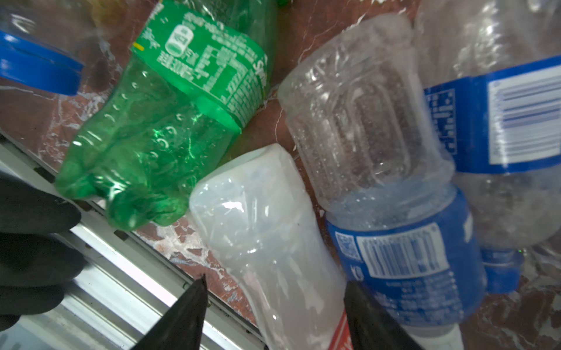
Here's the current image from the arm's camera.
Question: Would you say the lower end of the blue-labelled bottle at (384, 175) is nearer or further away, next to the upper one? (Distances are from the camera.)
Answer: further away

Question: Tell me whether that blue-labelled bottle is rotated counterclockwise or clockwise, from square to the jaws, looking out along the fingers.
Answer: counterclockwise

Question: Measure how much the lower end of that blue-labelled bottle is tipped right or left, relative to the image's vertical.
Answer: 19 deg right

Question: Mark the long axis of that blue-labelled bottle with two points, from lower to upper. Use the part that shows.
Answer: (444, 349) and (335, 37)

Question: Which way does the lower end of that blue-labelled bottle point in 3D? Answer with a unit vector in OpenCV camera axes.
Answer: [0.39, 0.91, 0.11]

